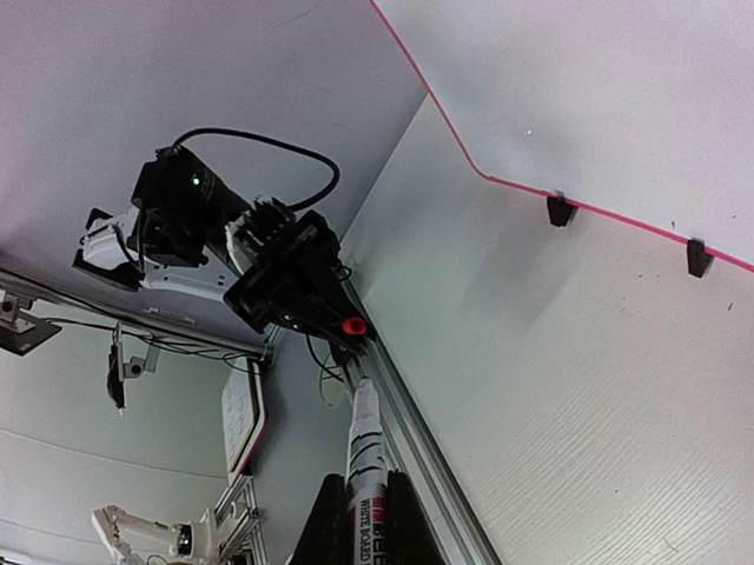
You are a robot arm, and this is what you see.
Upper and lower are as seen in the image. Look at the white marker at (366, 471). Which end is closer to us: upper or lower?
Lower

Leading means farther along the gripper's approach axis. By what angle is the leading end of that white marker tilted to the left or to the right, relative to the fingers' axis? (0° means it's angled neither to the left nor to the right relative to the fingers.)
1 deg left

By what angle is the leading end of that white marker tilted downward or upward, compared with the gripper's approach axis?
14 deg down

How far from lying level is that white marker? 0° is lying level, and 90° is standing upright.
24 deg

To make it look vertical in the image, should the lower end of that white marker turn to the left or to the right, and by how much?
Turn it 2 deg left

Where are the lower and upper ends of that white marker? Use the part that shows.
(370, 564) and (364, 378)

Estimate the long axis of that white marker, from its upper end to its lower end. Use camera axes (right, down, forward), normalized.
x=0.04, y=0.22, z=-0.98

